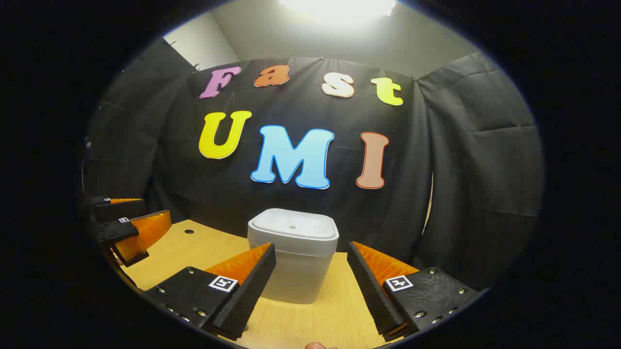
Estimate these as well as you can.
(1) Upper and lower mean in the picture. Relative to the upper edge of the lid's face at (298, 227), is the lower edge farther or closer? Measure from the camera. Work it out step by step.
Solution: Normal (right, down, forward): x=0.13, y=-0.99, z=-0.01
Result: Closer
